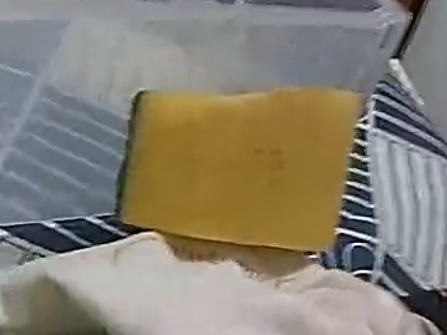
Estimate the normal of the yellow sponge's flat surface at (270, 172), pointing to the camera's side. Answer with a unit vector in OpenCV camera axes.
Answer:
x=0.69, y=0.04, z=-0.72
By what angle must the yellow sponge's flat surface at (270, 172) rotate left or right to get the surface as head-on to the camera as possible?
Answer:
turn it left by 47 degrees
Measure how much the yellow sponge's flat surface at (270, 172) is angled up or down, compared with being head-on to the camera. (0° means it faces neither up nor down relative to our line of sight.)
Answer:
down by 4 degrees
